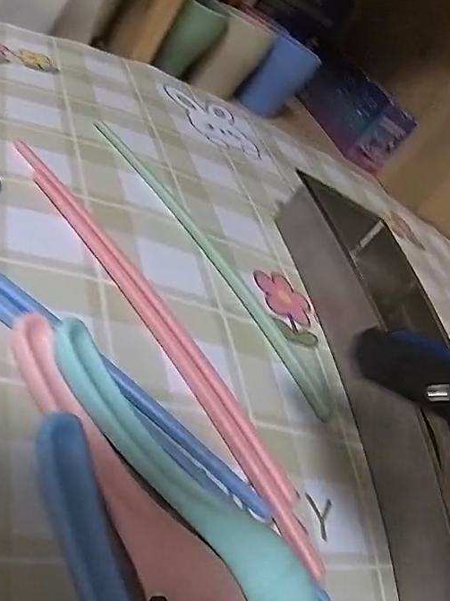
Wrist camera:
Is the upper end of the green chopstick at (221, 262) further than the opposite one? yes
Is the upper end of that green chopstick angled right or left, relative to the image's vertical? left
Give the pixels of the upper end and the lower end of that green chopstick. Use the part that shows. (94, 121) and (330, 418)
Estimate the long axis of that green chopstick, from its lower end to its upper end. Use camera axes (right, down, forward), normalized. (-0.56, -0.76, 0.32)
